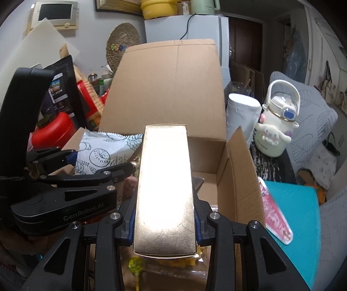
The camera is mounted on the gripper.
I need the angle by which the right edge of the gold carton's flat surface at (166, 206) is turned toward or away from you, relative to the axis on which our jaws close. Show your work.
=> Normal (right, down, forward): (0.02, -0.66, -0.75)
Line between the fingertips: (1.00, 0.00, 0.06)
Result: Toward me by 2 degrees.
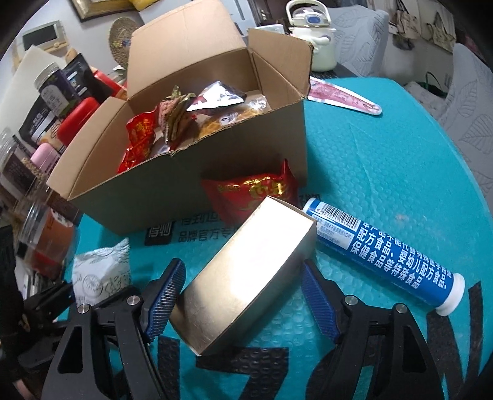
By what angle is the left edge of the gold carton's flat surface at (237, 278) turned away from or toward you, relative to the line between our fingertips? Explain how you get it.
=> Normal (right, down, forward): (-0.27, -0.54, -0.80)
Line between the fingertips: (1.00, 0.00, 0.02)
Result: Away from me by 17 degrees.
